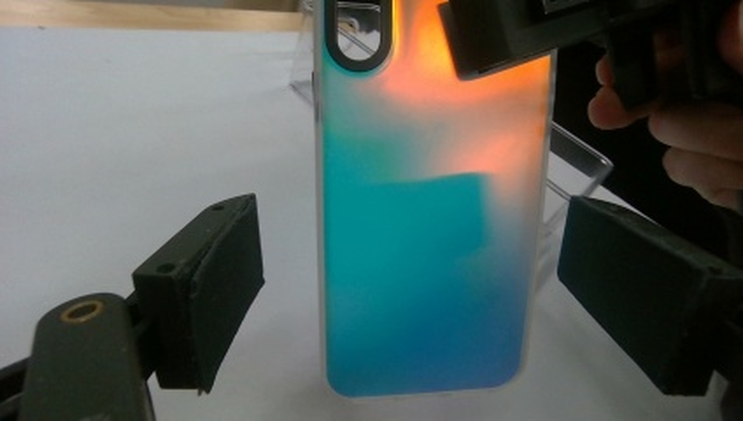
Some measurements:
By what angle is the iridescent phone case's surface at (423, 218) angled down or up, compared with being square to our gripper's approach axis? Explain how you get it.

Normal (right, down, forward): [0.10, 0.22, -0.97]
Fingers: [0.00, -0.30, 0.95]
Result: 5° up

